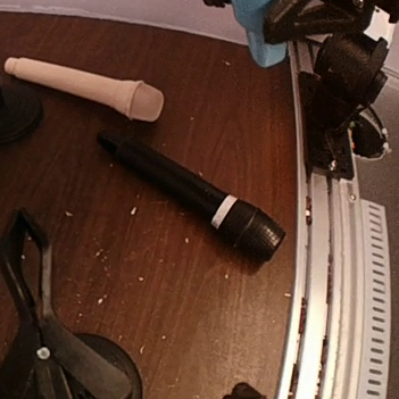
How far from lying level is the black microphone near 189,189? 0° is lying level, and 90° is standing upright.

5°

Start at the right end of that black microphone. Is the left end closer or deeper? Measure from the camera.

deeper

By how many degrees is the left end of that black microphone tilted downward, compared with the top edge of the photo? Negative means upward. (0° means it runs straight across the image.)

-33

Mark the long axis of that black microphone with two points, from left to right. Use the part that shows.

98,134 and 277,248

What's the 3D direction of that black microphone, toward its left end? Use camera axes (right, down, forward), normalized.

x=-0.81, y=-0.52, z=0.26

